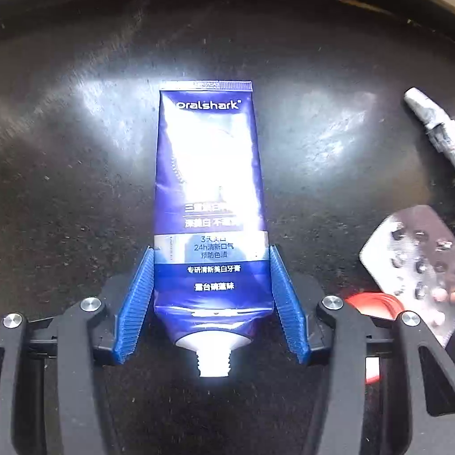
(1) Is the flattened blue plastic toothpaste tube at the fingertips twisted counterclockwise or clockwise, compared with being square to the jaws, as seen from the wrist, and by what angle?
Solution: 1 degree counterclockwise
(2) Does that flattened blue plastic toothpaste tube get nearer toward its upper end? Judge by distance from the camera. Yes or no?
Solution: No
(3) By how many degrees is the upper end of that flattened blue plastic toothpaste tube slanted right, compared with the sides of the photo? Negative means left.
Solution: -1
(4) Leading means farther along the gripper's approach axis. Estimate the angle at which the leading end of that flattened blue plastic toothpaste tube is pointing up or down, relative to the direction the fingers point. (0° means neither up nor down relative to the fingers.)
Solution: 52 degrees up
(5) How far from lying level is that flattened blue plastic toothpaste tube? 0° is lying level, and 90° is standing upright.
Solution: 6 degrees
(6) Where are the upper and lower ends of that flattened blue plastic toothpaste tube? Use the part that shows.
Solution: (208, 80) and (212, 377)
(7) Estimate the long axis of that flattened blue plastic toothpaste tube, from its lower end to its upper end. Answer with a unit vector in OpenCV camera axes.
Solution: (-0.03, -0.97, 0.24)
